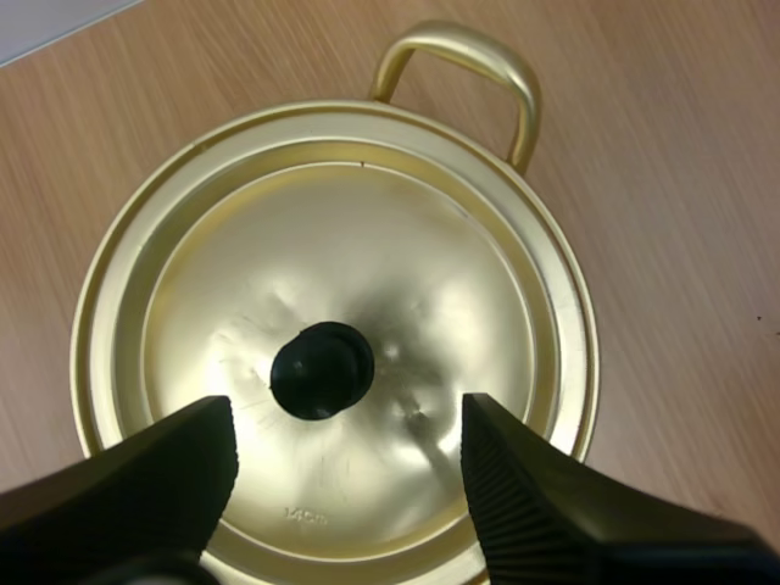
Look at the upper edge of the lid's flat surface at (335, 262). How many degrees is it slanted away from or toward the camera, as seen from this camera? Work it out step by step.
Normal (right, down, forward): (-0.09, -0.08, -0.99)
Result: 8° away
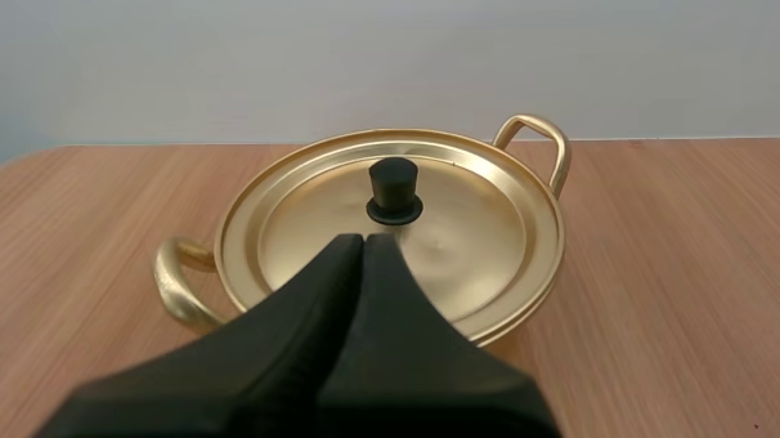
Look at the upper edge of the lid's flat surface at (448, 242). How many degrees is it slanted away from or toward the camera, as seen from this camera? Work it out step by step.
Normal (right, down, forward): (-0.02, -0.80, -0.60)
Result: 50° away
